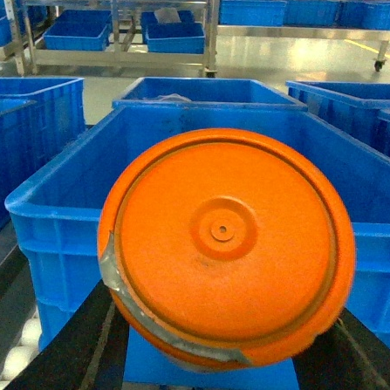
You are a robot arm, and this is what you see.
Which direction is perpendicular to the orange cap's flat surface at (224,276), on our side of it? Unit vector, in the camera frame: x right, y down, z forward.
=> (0.04, -0.19, -0.98)
